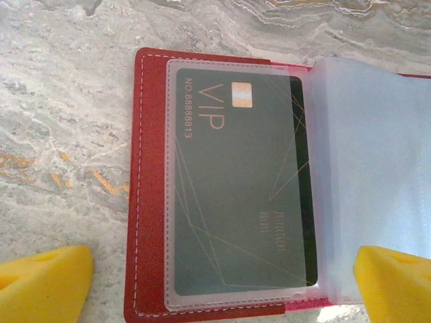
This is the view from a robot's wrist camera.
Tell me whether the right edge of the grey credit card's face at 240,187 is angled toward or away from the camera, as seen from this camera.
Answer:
Away.
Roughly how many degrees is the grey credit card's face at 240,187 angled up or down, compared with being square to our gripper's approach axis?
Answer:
Up by 37 degrees.
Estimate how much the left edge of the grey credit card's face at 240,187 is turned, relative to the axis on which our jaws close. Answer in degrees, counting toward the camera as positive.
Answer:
10
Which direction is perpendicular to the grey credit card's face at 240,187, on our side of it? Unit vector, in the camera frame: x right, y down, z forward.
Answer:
[0.15, -0.19, -0.97]
